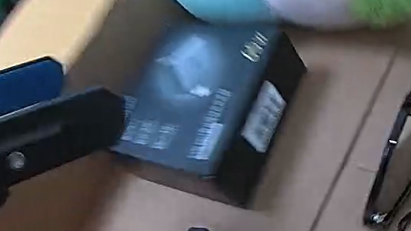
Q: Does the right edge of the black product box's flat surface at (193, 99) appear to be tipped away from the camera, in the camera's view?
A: No.
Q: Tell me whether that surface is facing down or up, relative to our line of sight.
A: Up.
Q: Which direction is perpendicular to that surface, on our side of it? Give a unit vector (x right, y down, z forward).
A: [-0.50, -0.53, -0.68]
